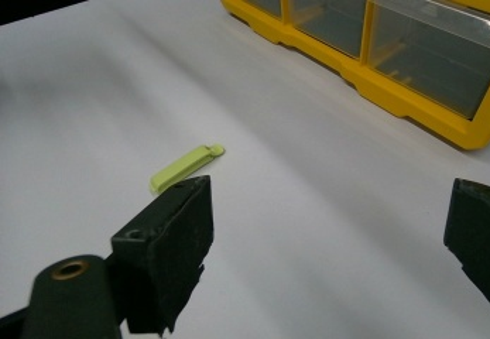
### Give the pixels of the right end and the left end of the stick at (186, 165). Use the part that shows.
(222, 144) and (148, 188)

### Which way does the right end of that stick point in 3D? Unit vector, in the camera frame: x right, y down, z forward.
x=0.79, y=-0.54, z=0.30

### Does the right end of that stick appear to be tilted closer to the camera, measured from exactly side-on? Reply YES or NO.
NO

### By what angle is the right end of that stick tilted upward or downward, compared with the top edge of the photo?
31 deg up

